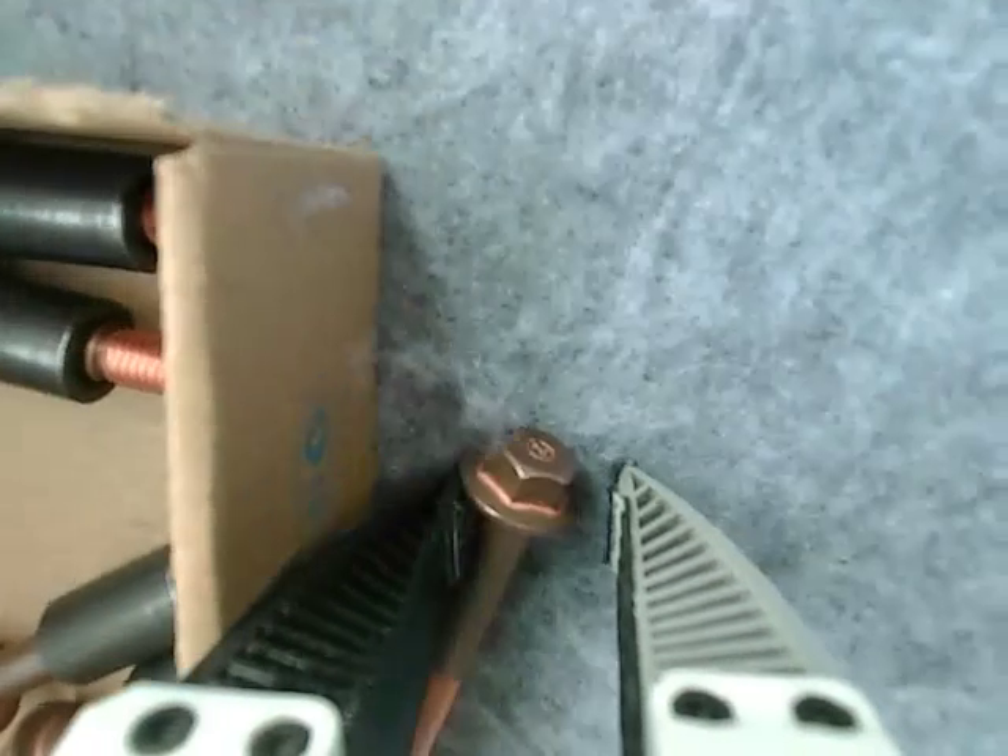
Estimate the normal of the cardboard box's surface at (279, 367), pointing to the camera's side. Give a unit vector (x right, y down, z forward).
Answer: x=0.98, y=0.12, z=-0.16
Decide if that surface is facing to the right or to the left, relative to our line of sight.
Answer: to the right
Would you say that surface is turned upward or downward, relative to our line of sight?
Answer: downward
